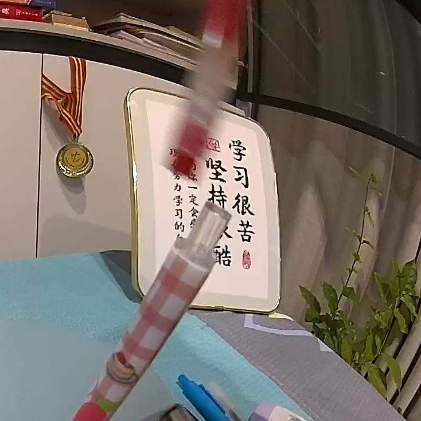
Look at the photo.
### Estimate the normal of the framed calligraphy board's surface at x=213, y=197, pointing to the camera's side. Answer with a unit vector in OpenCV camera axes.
(0.55, -0.20, -0.81)

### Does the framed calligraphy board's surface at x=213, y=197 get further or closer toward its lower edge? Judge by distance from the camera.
closer

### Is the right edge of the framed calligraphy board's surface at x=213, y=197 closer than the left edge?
no

